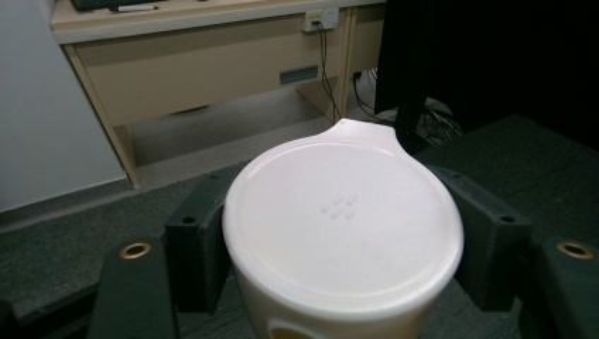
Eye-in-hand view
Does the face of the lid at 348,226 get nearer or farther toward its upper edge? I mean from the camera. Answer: Farther.
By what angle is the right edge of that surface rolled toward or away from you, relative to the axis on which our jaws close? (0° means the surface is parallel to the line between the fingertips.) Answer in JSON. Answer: {"direction": "away", "degrees": 1}
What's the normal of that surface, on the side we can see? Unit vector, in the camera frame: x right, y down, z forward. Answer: [0.02, -0.71, -0.70]
